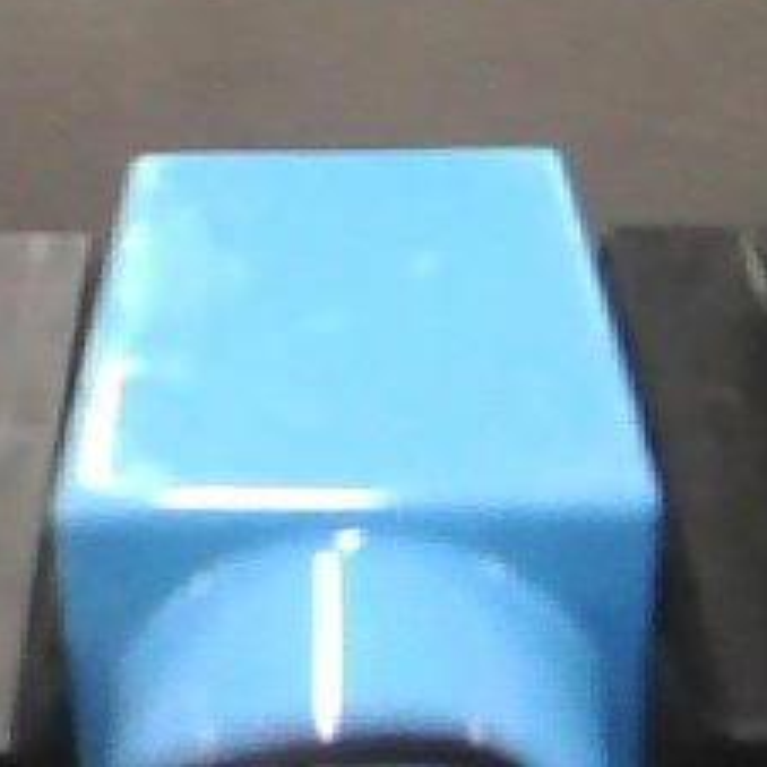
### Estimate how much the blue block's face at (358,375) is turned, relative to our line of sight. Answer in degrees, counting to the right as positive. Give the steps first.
Normal (right, down, forward): [0.05, -0.79, -0.62]
Result: 4

